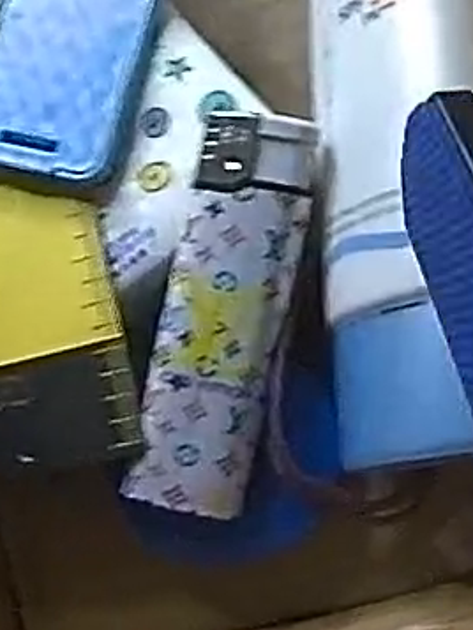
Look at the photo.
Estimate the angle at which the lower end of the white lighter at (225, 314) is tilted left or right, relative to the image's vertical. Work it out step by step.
Ends: lower (181, 512); upper (265, 114)
Result: left by 12 deg

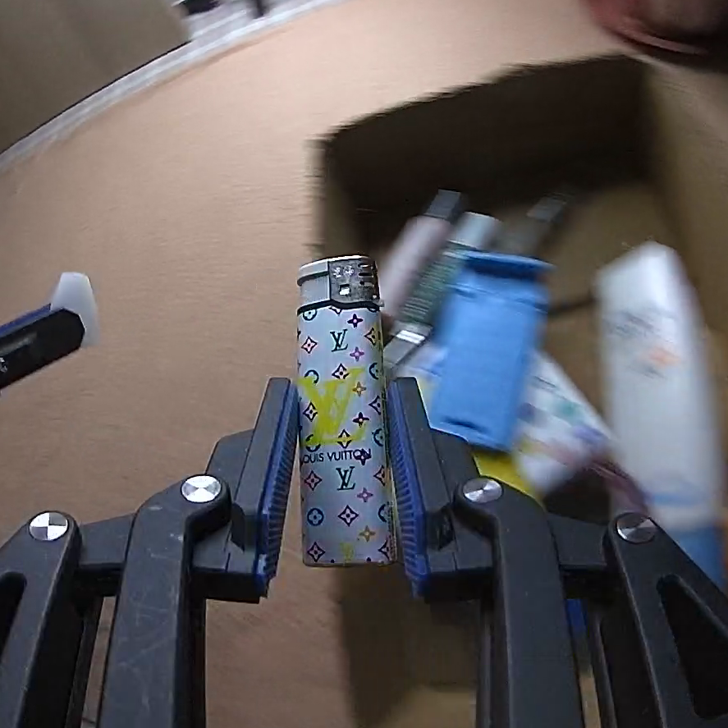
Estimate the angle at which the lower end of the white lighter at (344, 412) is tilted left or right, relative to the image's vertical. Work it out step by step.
Ends: lower (350, 566); upper (338, 256)
Result: right by 2 deg

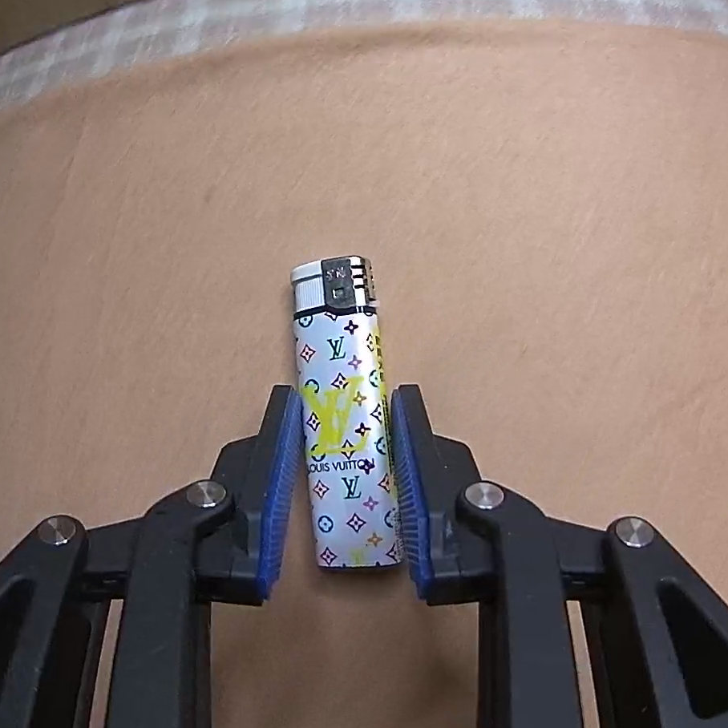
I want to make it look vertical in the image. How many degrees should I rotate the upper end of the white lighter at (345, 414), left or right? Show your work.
Ends: upper (328, 258); lower (362, 568)
Result: turn it right by 6 deg

